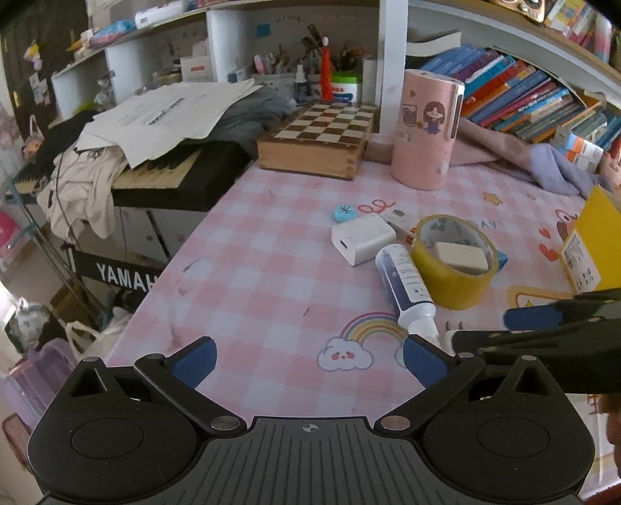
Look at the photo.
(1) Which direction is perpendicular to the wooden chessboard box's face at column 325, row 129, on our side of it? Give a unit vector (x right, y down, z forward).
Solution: (-0.02, -0.73, -0.68)
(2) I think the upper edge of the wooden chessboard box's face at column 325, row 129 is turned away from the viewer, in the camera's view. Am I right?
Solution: yes
